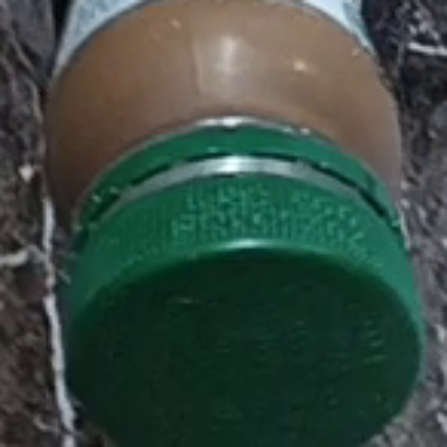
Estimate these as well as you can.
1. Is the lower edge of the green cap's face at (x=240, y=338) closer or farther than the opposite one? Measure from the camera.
farther
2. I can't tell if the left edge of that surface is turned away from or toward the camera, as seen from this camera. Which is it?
toward the camera
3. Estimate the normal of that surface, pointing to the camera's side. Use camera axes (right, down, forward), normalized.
[0.12, 0.63, -0.77]
